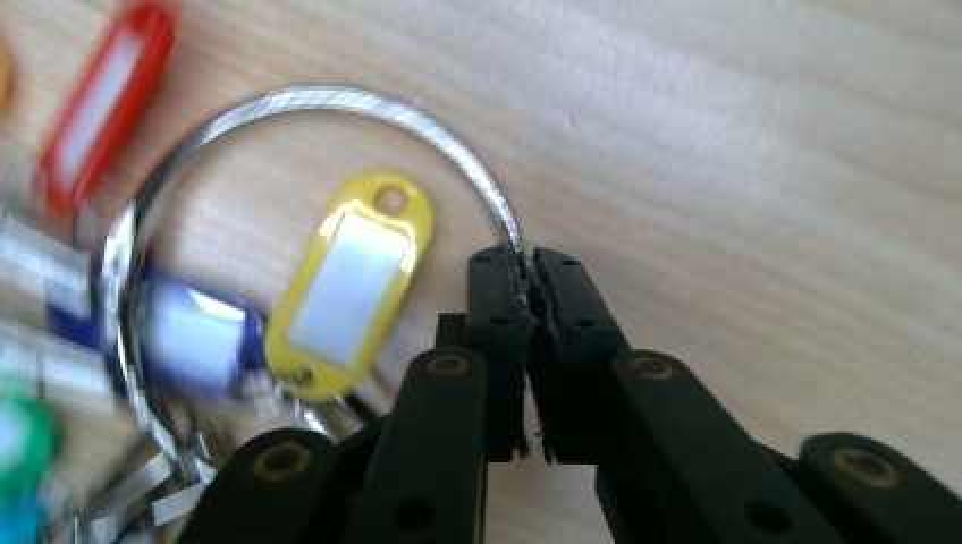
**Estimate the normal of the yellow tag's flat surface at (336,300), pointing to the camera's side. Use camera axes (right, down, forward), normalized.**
(0.04, 0.12, -0.99)

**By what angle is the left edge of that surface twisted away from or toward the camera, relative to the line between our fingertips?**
2° toward the camera

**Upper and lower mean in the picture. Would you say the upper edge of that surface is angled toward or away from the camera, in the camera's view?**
Toward the camera

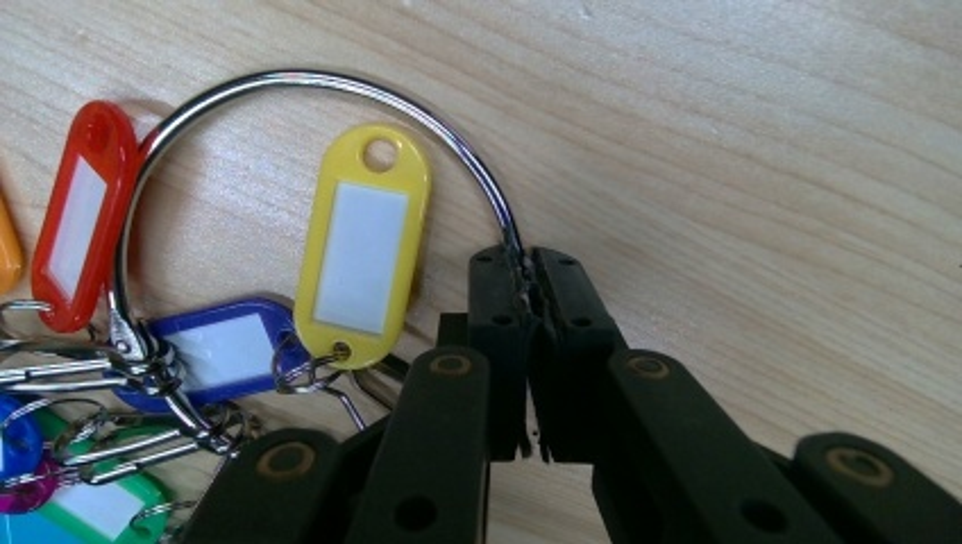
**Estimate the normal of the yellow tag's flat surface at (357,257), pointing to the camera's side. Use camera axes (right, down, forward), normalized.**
(0.00, 0.25, -0.97)

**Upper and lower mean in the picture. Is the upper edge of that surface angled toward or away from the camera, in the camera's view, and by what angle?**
13° toward the camera

